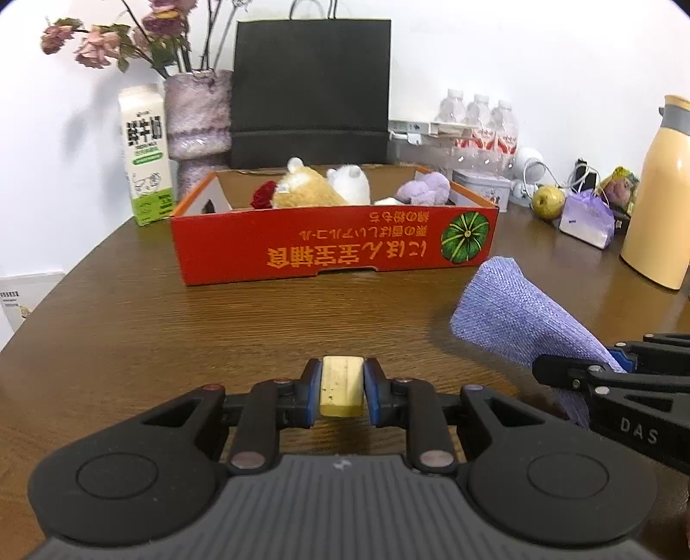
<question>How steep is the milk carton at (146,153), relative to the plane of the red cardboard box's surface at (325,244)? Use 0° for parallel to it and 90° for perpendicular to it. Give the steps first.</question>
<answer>Ends: upper (143,84); lower (154,221)
Axis, lower to upper (right, down, forward): [0.03, -0.88, -0.47]
Other normal: [0.20, 0.53, -0.83]
Result: 4°.</answer>
